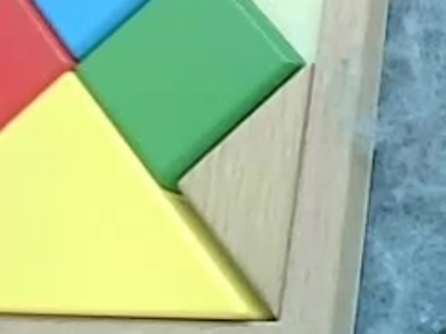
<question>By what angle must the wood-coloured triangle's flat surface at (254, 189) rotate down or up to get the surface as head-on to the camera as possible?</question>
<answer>Turn it down by 15 degrees.</answer>
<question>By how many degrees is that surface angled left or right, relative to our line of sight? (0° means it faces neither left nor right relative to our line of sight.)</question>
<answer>Left by 32 degrees.</answer>
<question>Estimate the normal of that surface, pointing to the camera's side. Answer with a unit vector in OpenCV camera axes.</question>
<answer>(-0.55, -0.24, -0.80)</answer>
